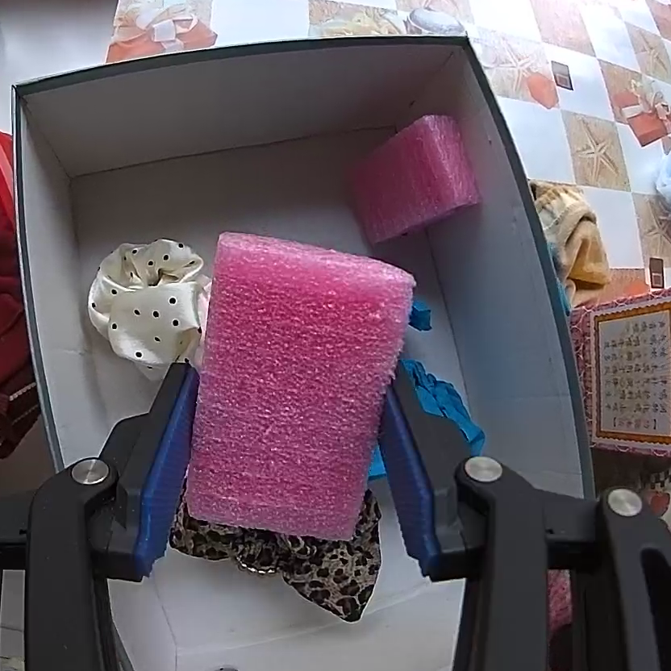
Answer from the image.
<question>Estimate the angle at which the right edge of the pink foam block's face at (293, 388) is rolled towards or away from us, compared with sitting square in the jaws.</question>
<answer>0°</answer>
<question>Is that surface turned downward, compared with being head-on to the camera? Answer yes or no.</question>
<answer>yes</answer>
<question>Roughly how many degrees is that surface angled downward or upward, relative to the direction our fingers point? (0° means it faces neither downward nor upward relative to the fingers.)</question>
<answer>12° up</answer>
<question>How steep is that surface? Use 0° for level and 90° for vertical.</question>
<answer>17°</answer>
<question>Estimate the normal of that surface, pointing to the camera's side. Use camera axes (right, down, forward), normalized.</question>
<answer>(0.11, 0.23, -0.97)</answer>
